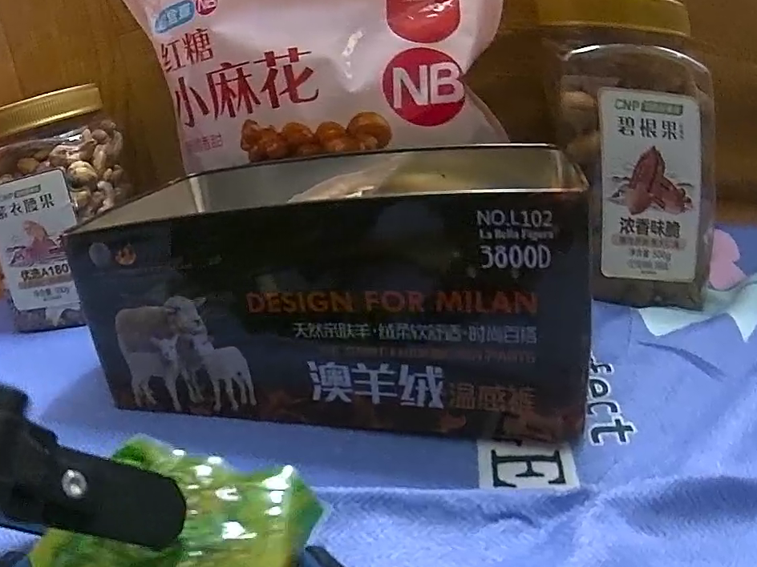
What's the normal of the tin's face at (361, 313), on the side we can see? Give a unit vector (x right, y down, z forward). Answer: x=-0.21, y=0.35, z=-0.91
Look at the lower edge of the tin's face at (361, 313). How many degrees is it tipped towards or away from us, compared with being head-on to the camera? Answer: Away by 24 deg.
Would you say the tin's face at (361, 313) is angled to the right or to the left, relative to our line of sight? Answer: Left.
